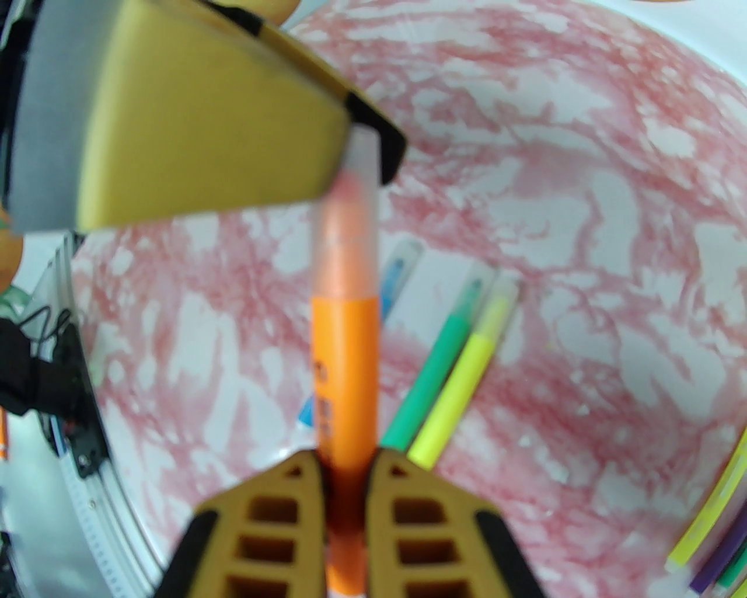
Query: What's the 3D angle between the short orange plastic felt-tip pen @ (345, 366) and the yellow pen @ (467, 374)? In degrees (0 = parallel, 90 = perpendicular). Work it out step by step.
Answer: Ends: upper (349, 126); lower (342, 595)
Axis, lower to upper (right, down, forward): x=0.02, y=-0.99, z=-0.13
Other ends: upper (510, 279); lower (417, 465)
Other axis, lower to upper: x=0.48, y=-0.85, z=0.21
Result: 34°
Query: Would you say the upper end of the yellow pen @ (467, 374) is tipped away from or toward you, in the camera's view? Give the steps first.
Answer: Ends: upper (510, 279); lower (417, 465)
Axis, lower to upper (right, down, forward): x=0.48, y=-0.85, z=0.21
Result: away
